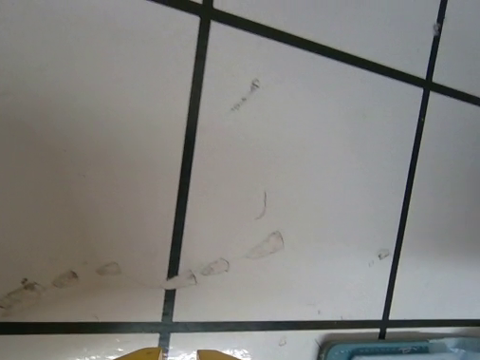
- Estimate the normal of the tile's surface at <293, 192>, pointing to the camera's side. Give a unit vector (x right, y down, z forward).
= (0.50, 0.02, -0.87)
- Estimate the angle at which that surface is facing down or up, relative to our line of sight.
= 4 degrees down
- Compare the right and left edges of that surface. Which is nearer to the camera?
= left
